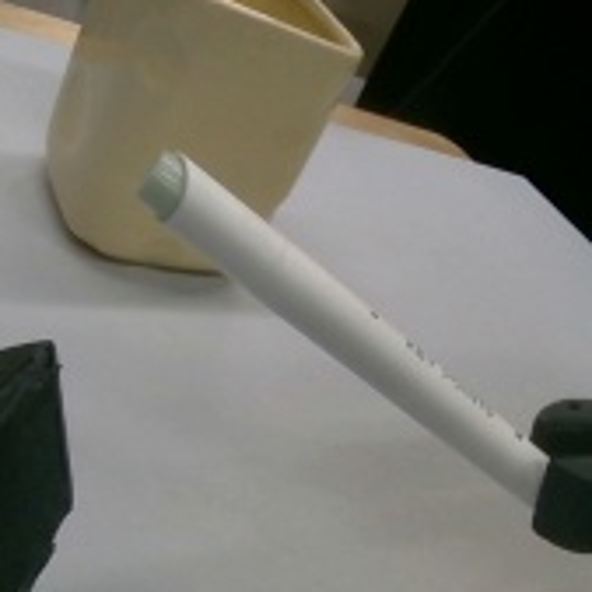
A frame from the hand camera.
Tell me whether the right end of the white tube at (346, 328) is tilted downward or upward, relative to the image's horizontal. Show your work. Ends: right (546, 487); left (149, 172)
Result: Downward.
